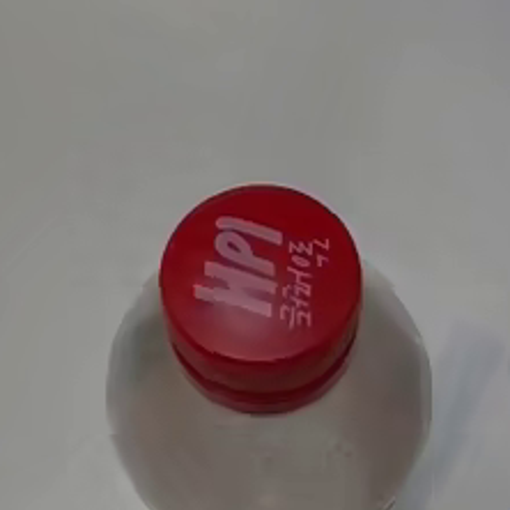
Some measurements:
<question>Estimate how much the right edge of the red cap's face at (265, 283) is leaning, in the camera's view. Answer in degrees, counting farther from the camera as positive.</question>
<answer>-2</answer>
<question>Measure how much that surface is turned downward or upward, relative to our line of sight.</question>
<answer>22° upward</answer>
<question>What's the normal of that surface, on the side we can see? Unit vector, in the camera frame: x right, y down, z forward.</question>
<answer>(-0.05, -0.40, -0.91)</answer>
